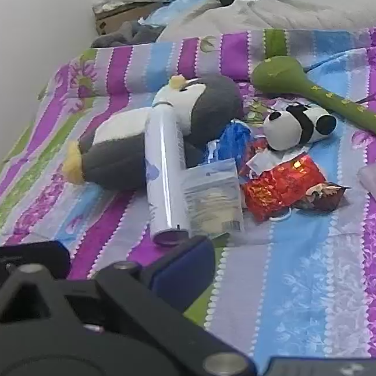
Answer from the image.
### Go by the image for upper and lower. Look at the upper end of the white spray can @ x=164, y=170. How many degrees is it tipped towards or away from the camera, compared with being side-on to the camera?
34 degrees away

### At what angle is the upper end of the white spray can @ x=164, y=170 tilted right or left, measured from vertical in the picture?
2 degrees left

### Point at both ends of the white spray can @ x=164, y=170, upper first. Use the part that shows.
x=163, y=103 and x=168, y=237

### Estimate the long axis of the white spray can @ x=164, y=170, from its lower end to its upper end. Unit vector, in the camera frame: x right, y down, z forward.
x=-0.07, y=-0.86, z=0.51

